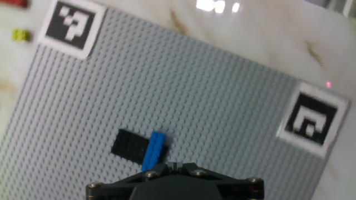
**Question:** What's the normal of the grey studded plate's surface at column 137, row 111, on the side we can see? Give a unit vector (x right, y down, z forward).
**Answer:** x=-0.04, y=0.03, z=-1.00

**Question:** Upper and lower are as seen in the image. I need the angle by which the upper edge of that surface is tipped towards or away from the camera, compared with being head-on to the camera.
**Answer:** 4° towards the camera

